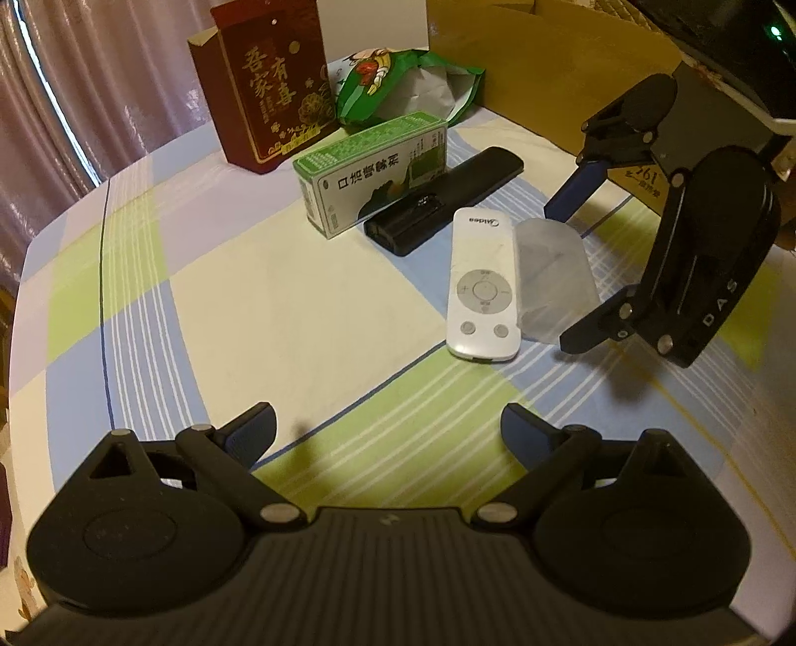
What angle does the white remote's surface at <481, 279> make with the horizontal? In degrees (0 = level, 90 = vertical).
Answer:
1°.
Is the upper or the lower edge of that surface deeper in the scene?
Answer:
Upper.
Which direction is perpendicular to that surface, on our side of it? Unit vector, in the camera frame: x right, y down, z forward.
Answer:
[-0.08, -0.54, -0.84]
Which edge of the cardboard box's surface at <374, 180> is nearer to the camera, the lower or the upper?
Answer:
Upper.
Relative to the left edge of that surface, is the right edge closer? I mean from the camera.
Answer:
No.
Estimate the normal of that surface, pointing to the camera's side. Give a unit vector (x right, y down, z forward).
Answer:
[0.60, 0.64, -0.47]
